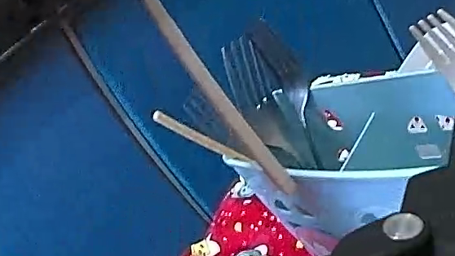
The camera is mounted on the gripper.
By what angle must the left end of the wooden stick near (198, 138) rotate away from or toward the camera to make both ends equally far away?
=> turn it away from the camera by 8 deg
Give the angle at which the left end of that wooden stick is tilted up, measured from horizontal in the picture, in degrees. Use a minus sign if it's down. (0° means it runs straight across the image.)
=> 26
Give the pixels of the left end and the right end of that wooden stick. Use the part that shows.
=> (152, 114) and (246, 160)
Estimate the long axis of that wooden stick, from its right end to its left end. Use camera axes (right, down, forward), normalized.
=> (-0.90, -0.41, -0.18)
